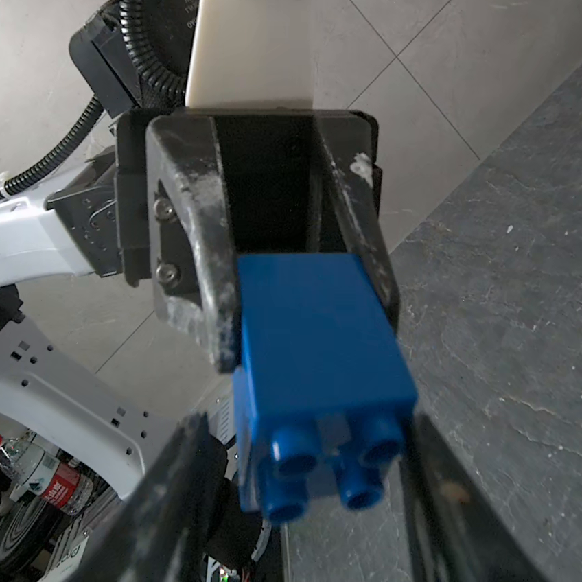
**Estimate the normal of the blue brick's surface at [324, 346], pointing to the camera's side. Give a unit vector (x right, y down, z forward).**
x=0.03, y=-0.73, z=-0.68

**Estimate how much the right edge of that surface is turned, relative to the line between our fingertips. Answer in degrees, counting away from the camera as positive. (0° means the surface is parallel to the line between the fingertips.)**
3

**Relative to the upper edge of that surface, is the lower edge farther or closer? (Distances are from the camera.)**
Closer.

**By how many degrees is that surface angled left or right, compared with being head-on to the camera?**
5 deg right.

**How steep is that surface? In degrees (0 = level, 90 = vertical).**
48 deg.

